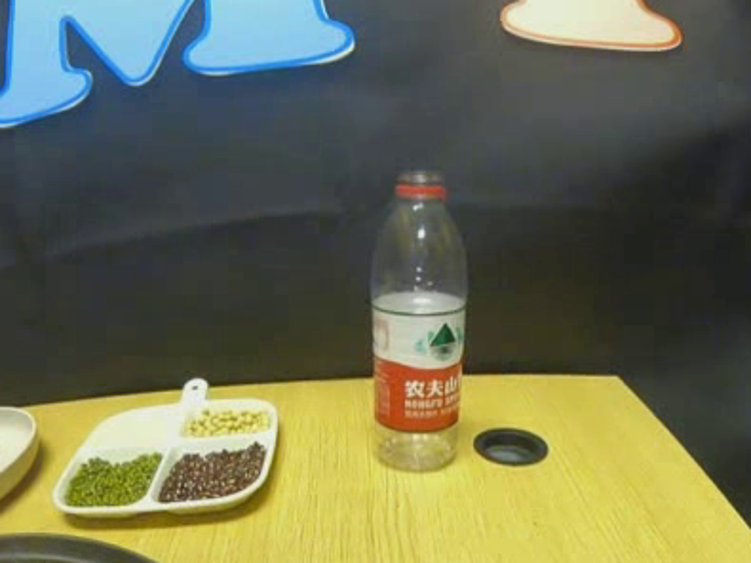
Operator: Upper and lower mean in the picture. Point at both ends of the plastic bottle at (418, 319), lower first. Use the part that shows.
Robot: (413, 469) and (421, 171)
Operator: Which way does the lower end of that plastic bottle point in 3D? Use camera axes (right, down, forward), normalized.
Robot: x=-0.01, y=1.00, z=0.02
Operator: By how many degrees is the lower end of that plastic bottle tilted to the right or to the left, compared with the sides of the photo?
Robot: 2 degrees to the left
